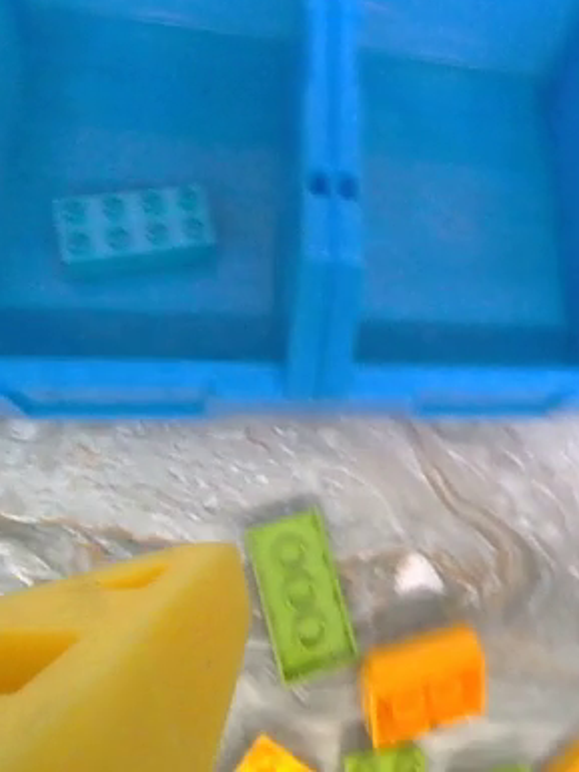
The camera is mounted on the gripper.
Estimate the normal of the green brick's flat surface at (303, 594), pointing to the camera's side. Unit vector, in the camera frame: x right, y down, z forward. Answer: (0.05, -0.27, -0.96)
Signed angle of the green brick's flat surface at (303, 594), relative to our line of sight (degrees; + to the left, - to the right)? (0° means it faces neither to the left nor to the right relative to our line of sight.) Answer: -4
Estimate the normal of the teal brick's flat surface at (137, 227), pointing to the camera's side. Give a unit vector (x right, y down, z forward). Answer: (0.08, -0.24, -0.97)
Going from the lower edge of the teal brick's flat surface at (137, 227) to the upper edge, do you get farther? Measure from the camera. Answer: yes
